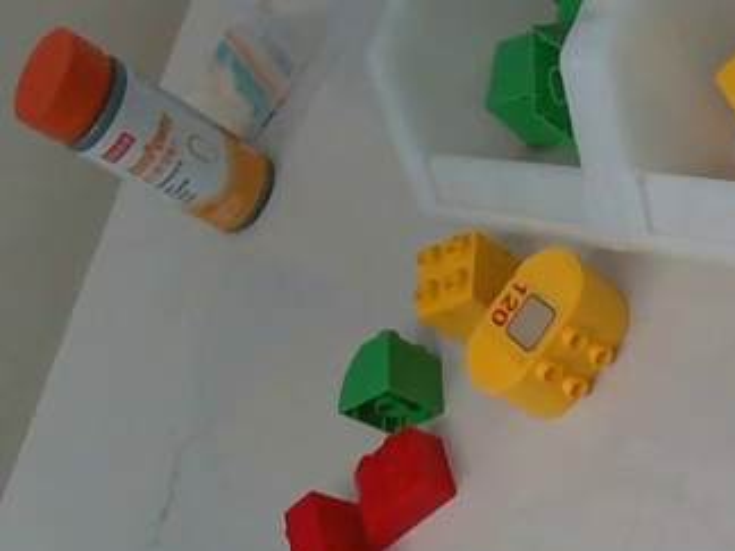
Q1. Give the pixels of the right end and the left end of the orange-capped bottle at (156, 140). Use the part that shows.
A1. (264, 204) and (26, 64)

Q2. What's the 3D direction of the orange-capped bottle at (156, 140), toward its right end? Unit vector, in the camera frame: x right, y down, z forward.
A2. [0.74, 0.41, 0.52]

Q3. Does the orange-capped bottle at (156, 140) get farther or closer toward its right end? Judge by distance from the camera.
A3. farther

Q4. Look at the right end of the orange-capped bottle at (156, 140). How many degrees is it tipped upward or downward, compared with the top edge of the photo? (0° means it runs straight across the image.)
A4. downward by 31 degrees

